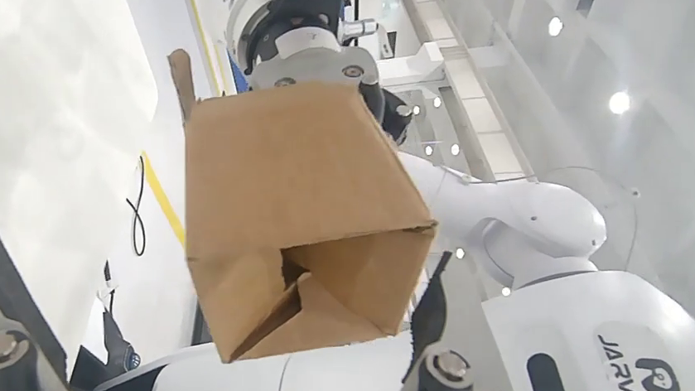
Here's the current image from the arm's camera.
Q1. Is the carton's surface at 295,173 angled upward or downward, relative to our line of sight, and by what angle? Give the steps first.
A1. Normal (right, down, forward): (0.08, -0.70, -0.71)
Result: upward by 48°

